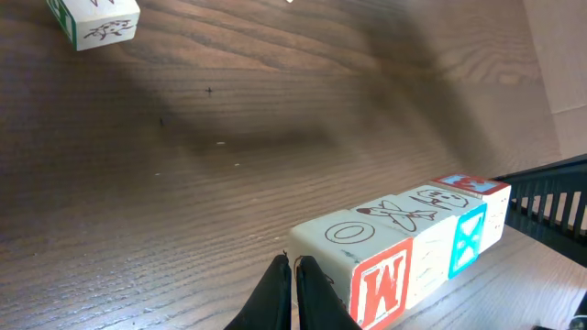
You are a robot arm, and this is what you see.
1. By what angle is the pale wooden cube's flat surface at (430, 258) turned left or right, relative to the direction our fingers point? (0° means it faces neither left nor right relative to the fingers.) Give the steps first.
Normal (right, down, forward): (0.58, 0.19, -0.79)
Fingers: (0.01, -0.44, 0.90)
Result: 37° right.
